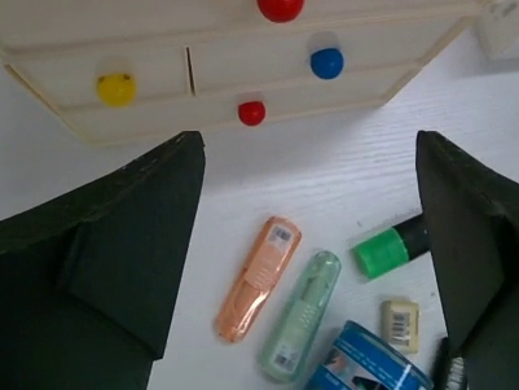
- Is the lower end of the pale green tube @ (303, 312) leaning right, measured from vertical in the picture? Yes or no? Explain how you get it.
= Ends: lower (274, 379); upper (330, 252)
Result: no
